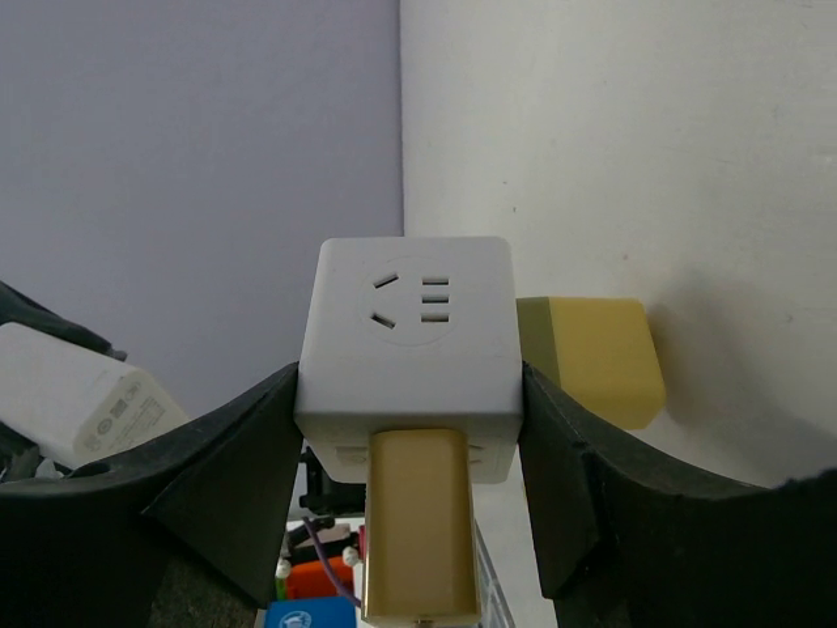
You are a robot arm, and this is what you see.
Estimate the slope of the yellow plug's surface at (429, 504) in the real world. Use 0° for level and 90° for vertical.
83°.

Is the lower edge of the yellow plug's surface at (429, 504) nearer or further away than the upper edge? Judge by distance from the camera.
Nearer.

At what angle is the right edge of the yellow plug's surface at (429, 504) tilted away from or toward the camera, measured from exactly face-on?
1° toward the camera.

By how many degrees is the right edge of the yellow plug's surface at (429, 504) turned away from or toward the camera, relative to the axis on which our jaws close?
1° toward the camera.

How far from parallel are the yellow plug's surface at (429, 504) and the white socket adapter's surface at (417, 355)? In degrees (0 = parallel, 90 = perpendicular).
2°.

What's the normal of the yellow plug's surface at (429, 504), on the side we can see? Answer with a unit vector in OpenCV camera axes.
x=-0.04, y=-0.56, z=-0.83

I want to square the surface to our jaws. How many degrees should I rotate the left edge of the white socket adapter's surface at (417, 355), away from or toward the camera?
Turn it 1° away from the camera.

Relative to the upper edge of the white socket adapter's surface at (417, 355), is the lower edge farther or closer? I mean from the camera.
Closer.

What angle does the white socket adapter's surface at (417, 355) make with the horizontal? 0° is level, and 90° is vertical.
85°.

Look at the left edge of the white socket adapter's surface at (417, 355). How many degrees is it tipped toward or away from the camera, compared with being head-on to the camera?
0°.

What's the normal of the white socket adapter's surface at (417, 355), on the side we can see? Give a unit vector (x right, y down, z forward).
x=0.00, y=-0.57, z=-0.82

